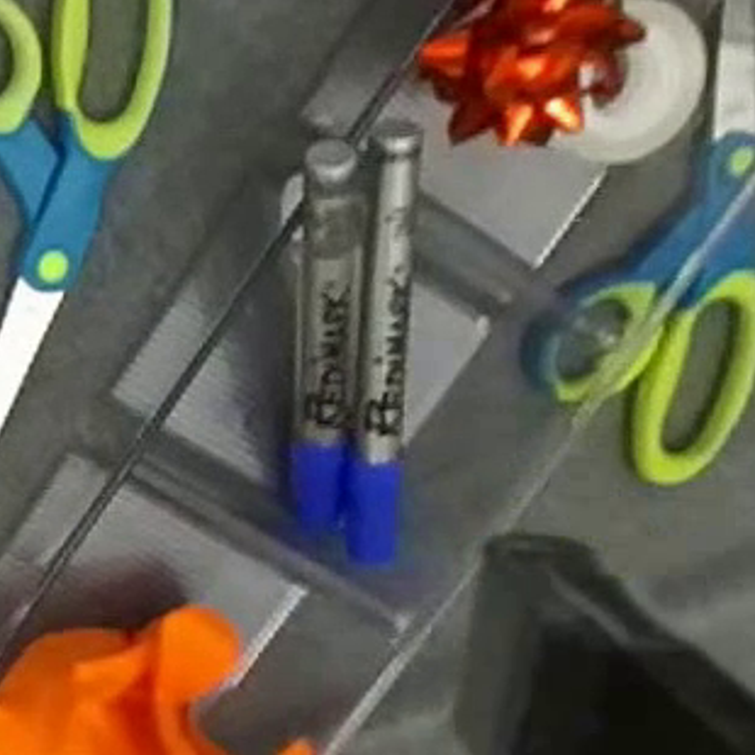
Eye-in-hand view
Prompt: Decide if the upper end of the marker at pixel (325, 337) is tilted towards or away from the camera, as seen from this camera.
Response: Towards.

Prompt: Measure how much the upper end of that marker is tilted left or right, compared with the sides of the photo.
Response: Right by 3 degrees.

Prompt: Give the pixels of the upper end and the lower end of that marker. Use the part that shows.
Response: (336, 140) and (315, 532)

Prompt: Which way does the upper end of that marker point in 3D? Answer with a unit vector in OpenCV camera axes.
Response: [0.05, -0.76, -0.65]

